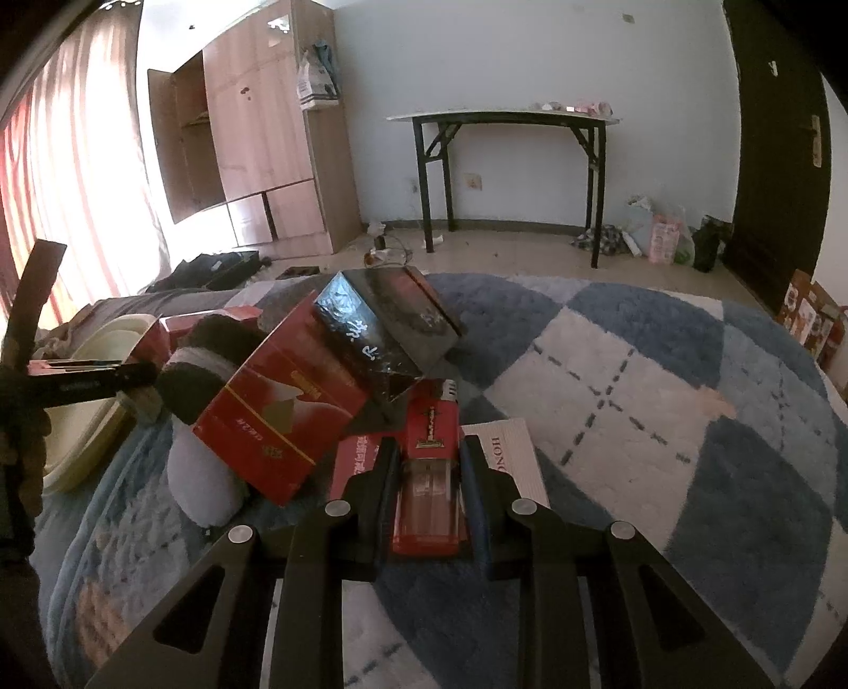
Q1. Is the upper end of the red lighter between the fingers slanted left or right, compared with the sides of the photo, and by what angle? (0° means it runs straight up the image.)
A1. 3° right

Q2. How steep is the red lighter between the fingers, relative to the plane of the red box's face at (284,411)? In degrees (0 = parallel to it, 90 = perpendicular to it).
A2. 31°

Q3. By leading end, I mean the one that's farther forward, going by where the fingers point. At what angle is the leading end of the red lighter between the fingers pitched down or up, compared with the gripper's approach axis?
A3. 33° up

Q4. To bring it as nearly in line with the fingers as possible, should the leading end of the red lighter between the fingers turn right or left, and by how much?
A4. Turn it 4° left

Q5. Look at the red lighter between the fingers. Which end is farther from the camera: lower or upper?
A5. The upper end

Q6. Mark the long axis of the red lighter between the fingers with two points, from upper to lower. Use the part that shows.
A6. (434,379) and (425,556)

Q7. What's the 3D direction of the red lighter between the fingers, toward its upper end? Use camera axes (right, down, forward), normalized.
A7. (0.06, -0.72, 0.69)

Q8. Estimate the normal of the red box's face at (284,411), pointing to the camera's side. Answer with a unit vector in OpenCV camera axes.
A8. (0.42, -0.11, -0.90)

